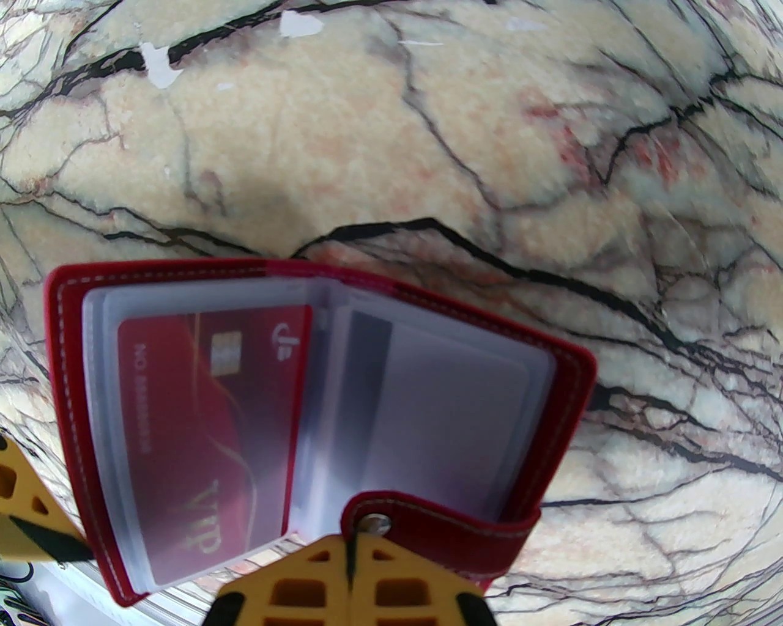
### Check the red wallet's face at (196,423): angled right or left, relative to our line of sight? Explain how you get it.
Normal (right, down, forward): x=0.77, y=0.26, z=-0.58
Result: Right.

